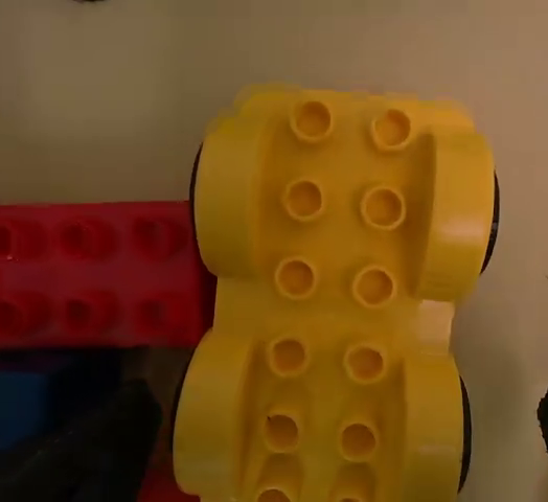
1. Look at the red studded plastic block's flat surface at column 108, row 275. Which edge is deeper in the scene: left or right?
left
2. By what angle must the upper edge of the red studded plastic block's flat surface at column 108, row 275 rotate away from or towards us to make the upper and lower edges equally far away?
turn it away from us by 3°
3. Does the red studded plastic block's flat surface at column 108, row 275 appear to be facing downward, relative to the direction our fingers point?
no
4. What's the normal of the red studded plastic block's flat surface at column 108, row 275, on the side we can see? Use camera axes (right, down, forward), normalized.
(-0.12, 0.00, -0.99)
